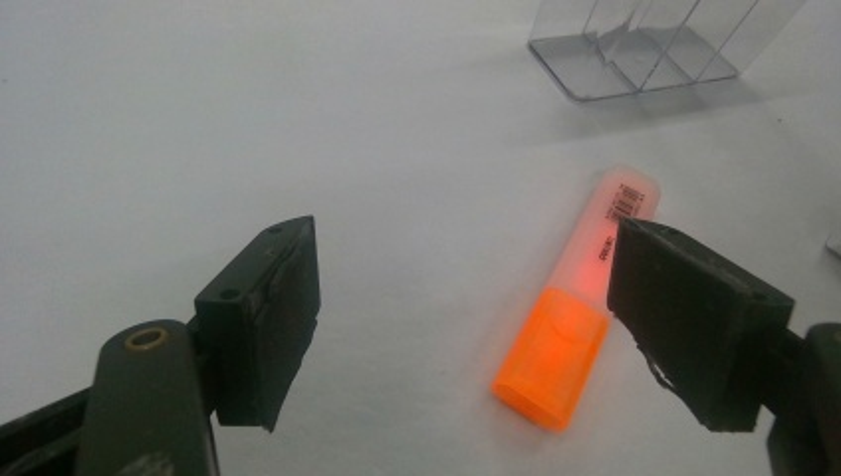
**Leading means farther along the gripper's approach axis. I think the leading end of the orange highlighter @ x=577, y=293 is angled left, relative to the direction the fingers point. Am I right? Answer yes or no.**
no

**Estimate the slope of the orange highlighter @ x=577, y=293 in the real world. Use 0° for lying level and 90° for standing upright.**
0°

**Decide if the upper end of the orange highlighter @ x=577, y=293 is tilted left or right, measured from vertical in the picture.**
right

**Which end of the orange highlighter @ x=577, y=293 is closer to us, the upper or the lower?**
the lower end

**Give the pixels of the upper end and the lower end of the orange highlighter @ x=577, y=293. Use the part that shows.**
x=624, y=166 and x=530, y=420

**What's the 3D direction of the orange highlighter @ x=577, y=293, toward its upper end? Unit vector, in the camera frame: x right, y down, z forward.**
x=0.48, y=-0.69, z=0.55

